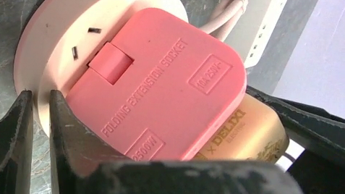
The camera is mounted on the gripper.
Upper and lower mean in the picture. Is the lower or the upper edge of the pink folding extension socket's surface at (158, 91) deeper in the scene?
Upper.
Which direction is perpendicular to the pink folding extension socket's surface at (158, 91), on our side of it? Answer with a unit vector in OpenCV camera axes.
x=-0.02, y=-0.28, z=-0.96
